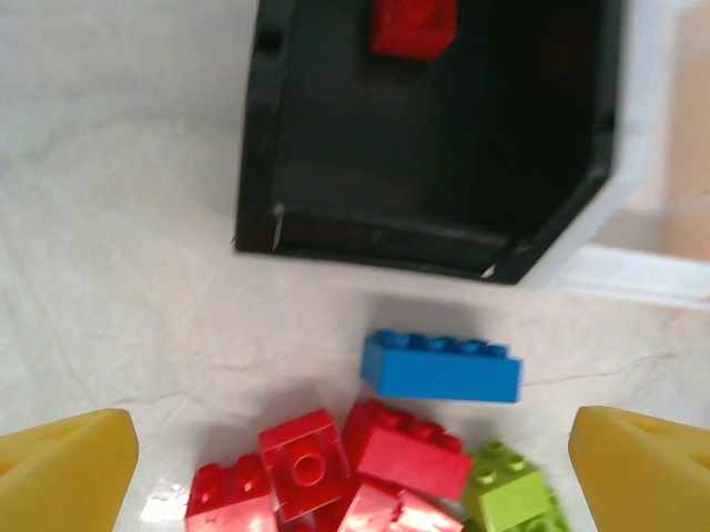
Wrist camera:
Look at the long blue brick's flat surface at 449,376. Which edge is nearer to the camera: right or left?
The left edge
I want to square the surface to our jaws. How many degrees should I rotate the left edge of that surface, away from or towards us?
Turn it 13 degrees away from us
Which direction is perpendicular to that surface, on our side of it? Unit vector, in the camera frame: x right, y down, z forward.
(0.23, 0.02, -0.97)
